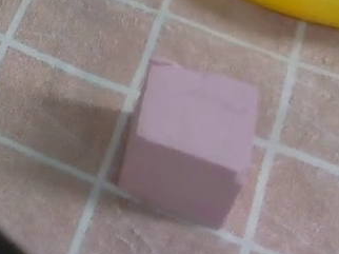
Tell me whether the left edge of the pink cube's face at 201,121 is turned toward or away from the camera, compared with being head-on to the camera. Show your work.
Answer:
Normal (right, down, forward): (0.23, -0.56, -0.80)
Result: toward the camera
